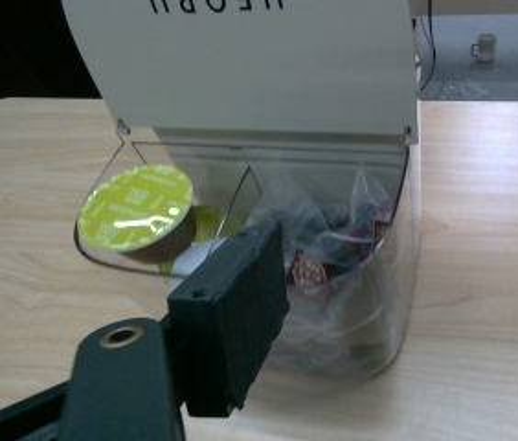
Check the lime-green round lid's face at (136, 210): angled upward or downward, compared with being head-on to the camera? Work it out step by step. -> Normal (right, down, forward): x=-0.33, y=-0.57, z=-0.75
Result: Up.
